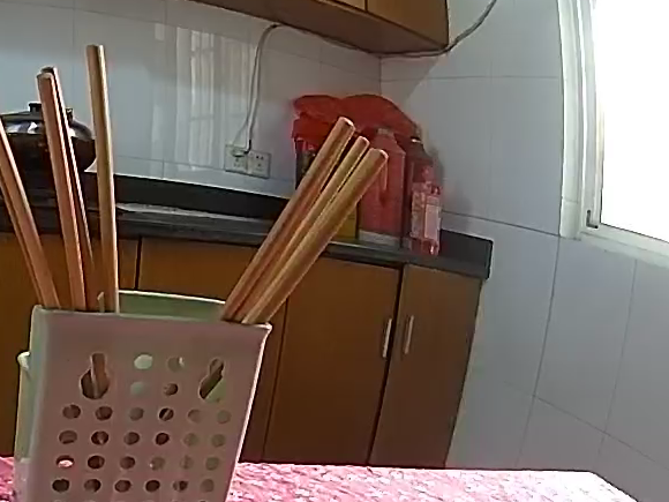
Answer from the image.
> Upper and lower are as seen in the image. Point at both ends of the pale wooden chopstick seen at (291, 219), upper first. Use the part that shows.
(349, 120) and (228, 317)
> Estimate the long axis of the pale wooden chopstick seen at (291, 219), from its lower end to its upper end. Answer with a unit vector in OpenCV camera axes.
x=0.58, y=-0.81, z=-0.13
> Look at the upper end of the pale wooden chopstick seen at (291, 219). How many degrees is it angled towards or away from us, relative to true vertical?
8° towards us
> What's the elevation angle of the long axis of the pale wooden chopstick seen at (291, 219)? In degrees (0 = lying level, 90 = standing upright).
64°
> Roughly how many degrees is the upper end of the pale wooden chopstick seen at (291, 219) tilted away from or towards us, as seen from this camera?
8° towards us
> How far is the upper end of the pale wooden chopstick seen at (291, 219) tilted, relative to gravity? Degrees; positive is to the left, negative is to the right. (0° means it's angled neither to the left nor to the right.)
-25
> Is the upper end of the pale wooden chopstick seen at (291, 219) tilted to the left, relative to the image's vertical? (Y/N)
N
